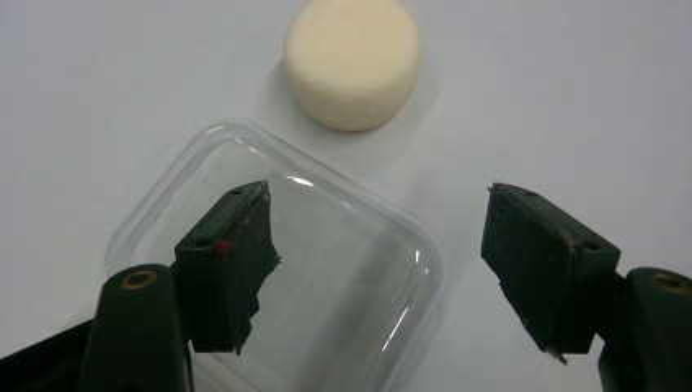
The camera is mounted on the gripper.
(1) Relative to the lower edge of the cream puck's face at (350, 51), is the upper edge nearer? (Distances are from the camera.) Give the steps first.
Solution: Normal (right, down, forward): x=-0.05, y=-0.31, z=-0.95
Result: No
